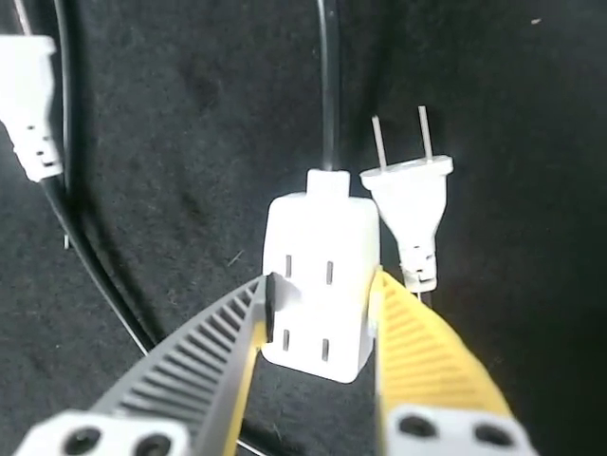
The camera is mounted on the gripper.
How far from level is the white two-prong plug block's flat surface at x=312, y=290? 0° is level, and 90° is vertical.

13 degrees.

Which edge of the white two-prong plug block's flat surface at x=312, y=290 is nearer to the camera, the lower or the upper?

The upper edge.

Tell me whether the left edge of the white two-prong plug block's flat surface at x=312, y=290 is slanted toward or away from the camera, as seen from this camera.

Away from the camera.

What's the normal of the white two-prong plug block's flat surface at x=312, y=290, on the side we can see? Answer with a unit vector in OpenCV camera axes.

x=-0.23, y=0.12, z=-0.96

